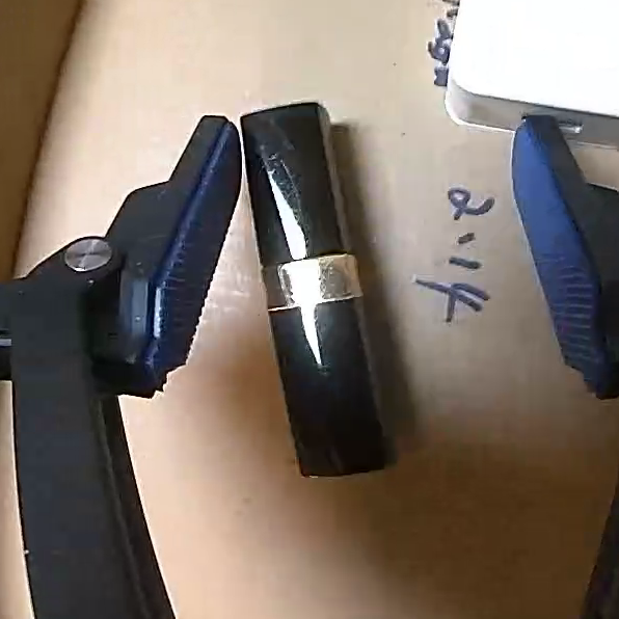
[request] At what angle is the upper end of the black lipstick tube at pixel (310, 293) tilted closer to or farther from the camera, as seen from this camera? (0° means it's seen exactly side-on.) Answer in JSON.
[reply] {"direction": "closer", "degrees": 1}
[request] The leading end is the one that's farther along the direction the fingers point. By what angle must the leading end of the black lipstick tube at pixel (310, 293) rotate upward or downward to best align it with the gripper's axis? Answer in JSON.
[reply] {"turn": "down", "degrees": 48}
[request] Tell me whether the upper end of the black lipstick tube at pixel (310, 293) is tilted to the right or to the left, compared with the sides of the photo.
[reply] Left
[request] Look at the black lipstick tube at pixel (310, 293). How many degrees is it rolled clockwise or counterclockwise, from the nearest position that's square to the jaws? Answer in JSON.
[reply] {"direction": "CCW", "degrees": 14}
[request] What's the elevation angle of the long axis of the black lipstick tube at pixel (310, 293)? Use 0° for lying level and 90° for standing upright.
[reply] 2 degrees
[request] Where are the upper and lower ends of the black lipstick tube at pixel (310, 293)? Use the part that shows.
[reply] (279, 106) and (348, 475)
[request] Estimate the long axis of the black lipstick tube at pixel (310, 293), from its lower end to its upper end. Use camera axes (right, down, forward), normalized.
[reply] x=-0.17, y=-0.98, z=-0.05
